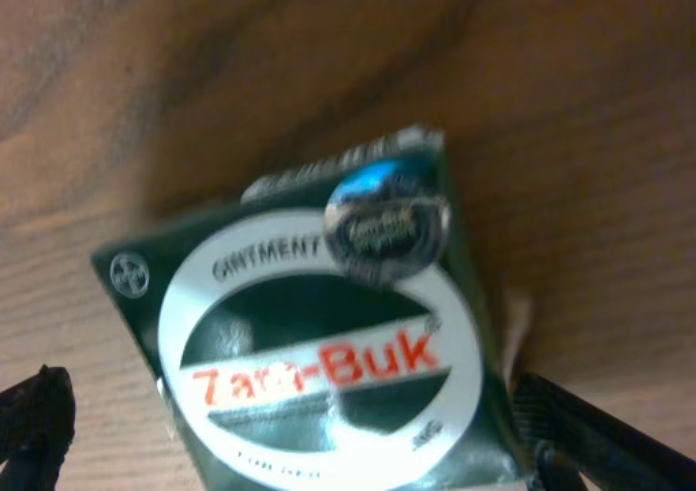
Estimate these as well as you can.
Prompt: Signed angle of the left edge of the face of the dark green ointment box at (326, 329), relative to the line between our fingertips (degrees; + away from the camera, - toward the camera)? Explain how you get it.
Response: Normal (right, down, forward): x=-0.10, y=0.31, z=-0.95
Line between the fingertips: x=0.99, y=0.01, z=0.12
Result: 12

